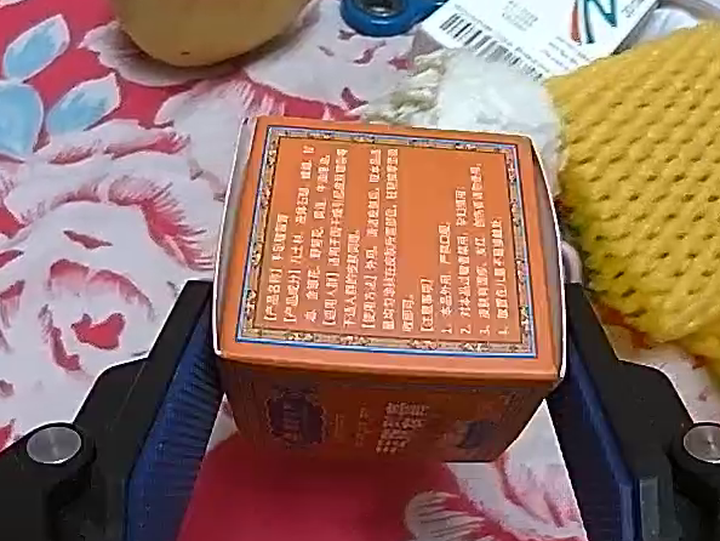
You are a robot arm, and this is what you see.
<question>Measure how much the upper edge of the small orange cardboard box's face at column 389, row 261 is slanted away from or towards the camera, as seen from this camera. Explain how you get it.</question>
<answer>Normal (right, down, forward): (0.06, -0.49, -0.87)
Result: away by 30°</answer>
